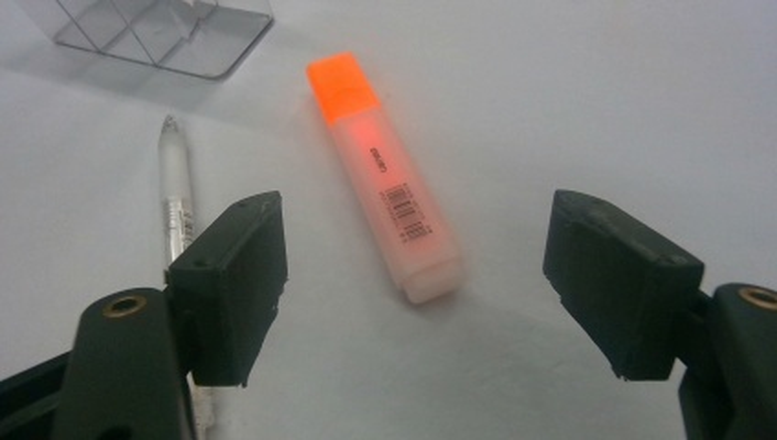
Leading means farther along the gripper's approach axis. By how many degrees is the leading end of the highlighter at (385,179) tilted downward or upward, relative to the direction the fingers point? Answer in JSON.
{"direction": "up", "degrees": 41}
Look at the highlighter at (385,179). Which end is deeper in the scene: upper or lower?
the upper end
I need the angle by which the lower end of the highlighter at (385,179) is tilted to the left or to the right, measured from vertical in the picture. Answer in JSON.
{"direction": "right", "degrees": 26}
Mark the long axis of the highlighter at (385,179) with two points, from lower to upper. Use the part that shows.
(441,296) and (325,56)
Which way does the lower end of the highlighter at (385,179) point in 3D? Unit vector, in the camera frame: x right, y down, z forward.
x=0.37, y=0.80, z=-0.48
